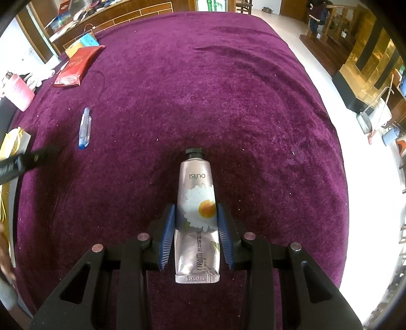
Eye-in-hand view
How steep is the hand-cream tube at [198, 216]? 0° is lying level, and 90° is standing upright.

11 degrees.

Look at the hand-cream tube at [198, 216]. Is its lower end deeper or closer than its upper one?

Closer.

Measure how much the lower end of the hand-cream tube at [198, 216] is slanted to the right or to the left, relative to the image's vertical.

1 degree to the right.

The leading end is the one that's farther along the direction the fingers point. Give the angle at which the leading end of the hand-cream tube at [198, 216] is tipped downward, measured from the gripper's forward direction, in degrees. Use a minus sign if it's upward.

-45

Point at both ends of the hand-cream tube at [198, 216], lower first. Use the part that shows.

[198, 283] and [197, 148]

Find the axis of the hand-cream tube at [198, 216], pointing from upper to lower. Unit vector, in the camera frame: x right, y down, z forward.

x=0.03, y=0.86, z=-0.51

